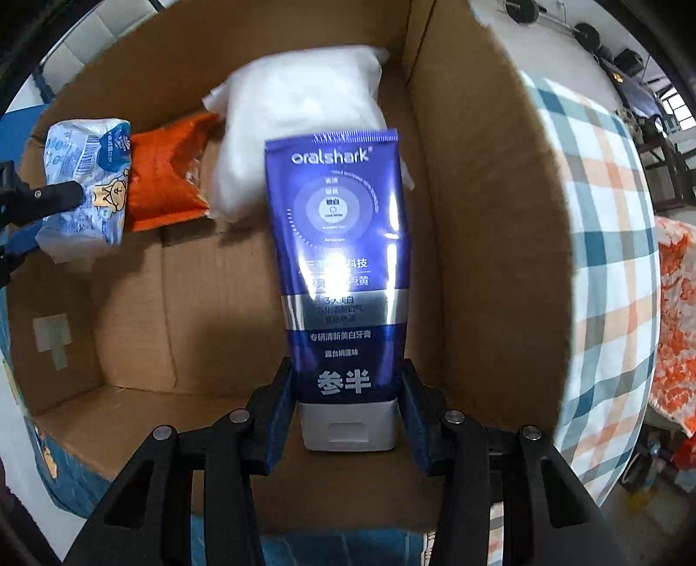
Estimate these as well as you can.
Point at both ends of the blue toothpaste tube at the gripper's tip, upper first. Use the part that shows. [334, 129] and [353, 453]
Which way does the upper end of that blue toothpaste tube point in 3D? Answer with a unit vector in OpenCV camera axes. x=-0.05, y=-0.99, z=-0.13
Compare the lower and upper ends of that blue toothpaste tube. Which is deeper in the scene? Lower.
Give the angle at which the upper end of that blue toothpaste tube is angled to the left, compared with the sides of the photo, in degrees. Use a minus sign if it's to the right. 3
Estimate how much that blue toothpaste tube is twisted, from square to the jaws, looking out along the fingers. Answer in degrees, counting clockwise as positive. -3
